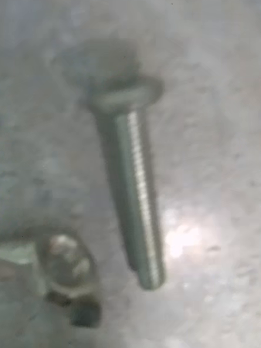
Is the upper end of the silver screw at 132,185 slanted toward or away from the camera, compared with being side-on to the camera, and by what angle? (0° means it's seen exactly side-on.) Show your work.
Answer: Ends: upper 114,81; lower 150,289
Axis, lower to upper (right, down, forward): x=-0.18, y=-0.93, z=-0.33
Result: toward by 23 degrees
